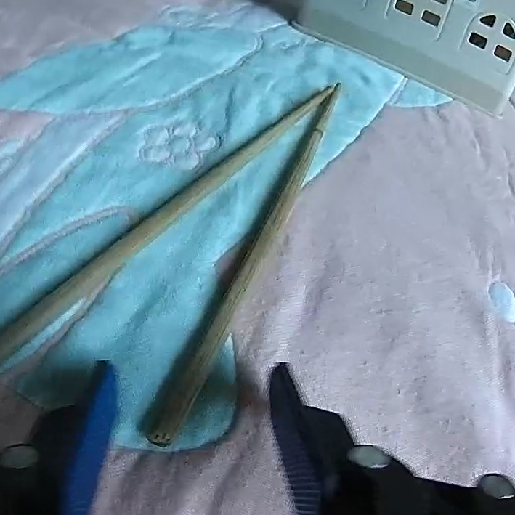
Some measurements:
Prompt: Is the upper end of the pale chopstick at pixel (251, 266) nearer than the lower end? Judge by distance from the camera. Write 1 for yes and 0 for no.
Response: 0

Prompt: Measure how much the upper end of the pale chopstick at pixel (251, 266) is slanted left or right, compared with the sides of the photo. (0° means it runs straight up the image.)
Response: 27 deg right

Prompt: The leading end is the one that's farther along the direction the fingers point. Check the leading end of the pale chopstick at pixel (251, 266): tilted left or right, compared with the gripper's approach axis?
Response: right

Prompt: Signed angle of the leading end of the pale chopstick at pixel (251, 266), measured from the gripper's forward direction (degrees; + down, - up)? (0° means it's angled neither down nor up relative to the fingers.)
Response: -35

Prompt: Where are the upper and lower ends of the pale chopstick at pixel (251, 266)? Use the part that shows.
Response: (340, 84) and (154, 444)

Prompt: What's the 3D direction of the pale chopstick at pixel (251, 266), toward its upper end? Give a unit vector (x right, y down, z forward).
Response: x=0.35, y=-0.68, z=0.65

